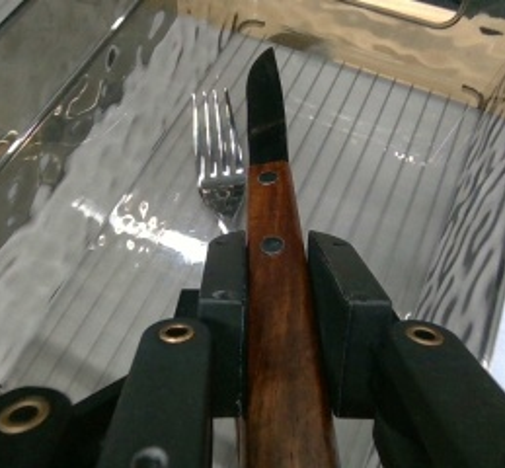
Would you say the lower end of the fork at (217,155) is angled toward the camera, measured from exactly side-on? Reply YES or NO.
YES

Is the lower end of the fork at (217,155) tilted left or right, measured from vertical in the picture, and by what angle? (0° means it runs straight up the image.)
right by 8 deg

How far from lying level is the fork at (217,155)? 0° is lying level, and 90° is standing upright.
3 deg

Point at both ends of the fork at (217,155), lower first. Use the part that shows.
(226,216) and (208,91)

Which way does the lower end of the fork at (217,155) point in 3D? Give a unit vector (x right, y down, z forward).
x=0.16, y=0.89, z=-0.42

